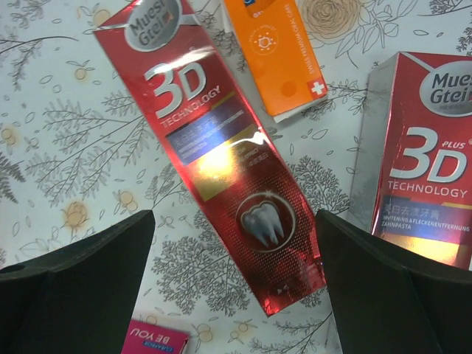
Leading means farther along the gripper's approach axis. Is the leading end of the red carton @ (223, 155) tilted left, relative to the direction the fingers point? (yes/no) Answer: Yes
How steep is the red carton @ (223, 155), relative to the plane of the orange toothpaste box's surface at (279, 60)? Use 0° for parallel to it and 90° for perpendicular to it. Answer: 1 degree
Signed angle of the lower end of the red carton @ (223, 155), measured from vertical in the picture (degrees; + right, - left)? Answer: 30
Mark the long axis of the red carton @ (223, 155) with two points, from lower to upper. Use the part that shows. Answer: (304, 296) and (134, 0)
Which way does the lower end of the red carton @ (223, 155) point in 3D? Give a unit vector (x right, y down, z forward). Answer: x=0.50, y=0.87, z=-0.01
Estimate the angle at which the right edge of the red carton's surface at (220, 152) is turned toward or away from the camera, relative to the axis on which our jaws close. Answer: 5 degrees toward the camera
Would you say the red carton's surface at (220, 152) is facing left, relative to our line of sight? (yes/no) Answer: Yes
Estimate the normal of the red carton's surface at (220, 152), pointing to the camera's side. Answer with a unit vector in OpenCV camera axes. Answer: x=-0.09, y=0.05, z=-0.99
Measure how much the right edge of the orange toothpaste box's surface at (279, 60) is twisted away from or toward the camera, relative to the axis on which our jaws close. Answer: 9 degrees toward the camera
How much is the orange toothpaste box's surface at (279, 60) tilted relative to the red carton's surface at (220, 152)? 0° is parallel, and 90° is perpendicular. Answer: 4 degrees
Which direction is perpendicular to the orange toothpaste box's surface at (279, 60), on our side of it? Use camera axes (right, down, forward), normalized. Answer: x=-0.16, y=0.08, z=-0.98
